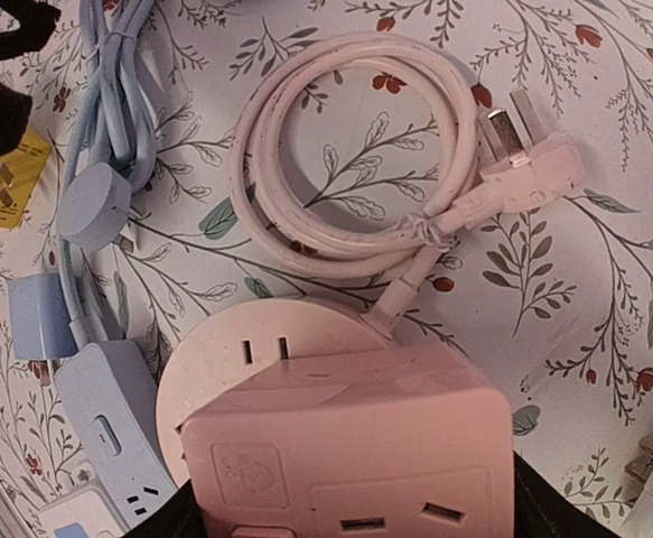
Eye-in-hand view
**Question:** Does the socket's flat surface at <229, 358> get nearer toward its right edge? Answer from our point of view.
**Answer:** yes

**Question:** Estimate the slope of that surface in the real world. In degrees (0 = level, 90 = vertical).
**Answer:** 2 deg

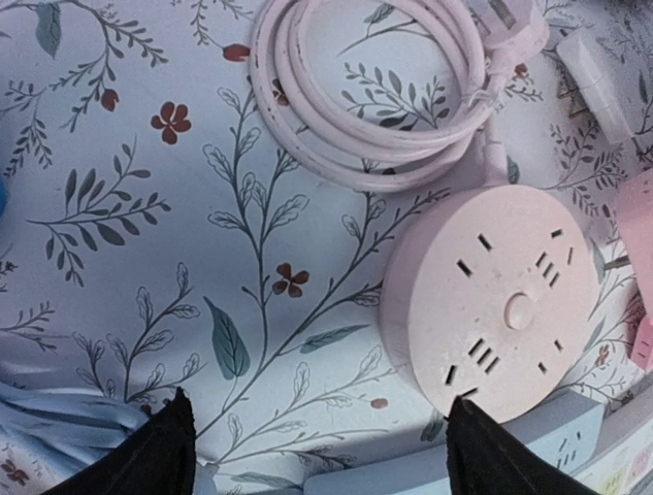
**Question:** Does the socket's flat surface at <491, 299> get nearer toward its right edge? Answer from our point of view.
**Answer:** no

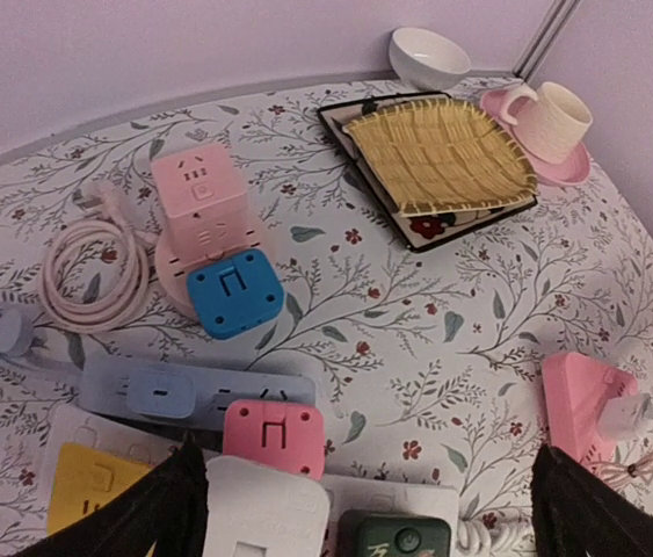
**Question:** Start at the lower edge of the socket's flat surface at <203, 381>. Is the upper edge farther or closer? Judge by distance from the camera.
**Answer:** farther

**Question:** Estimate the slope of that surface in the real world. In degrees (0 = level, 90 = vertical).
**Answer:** 1 deg

